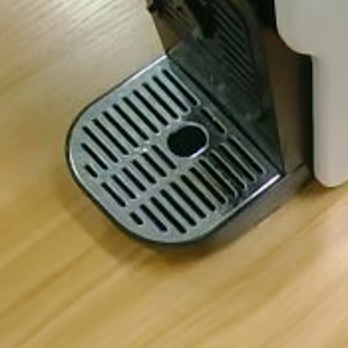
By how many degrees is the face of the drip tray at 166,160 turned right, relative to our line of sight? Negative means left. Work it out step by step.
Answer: Normal (right, down, forward): x=-0.16, y=-0.50, z=-0.85
Result: -11
